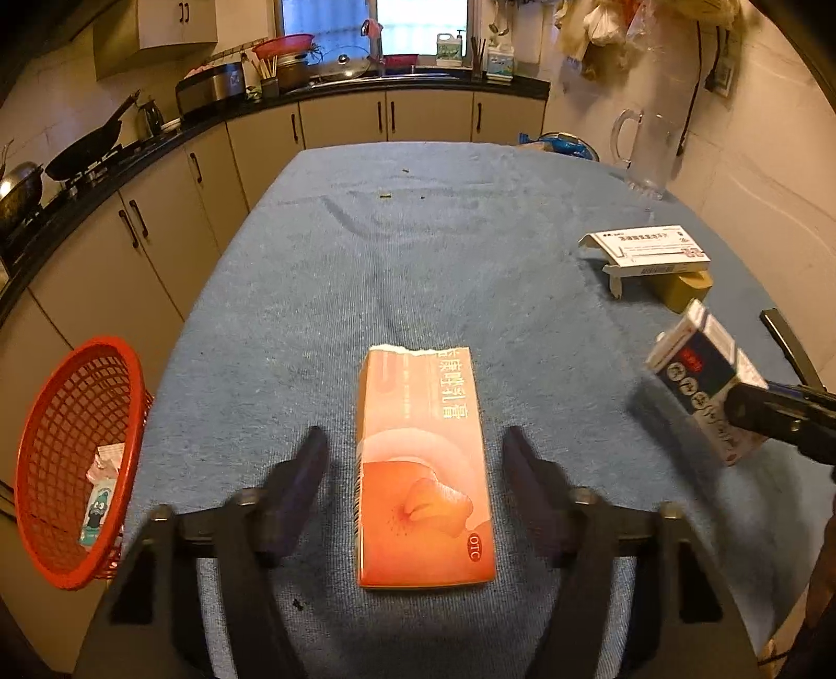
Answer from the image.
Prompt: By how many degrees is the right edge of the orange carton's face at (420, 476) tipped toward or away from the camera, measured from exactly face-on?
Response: 1 degree away from the camera

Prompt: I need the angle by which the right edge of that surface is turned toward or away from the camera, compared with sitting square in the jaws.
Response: 0 degrees

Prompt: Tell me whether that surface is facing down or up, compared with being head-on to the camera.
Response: Up

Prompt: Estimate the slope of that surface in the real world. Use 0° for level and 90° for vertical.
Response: 2 degrees

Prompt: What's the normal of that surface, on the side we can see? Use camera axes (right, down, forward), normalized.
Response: (0.01, -0.63, -0.78)

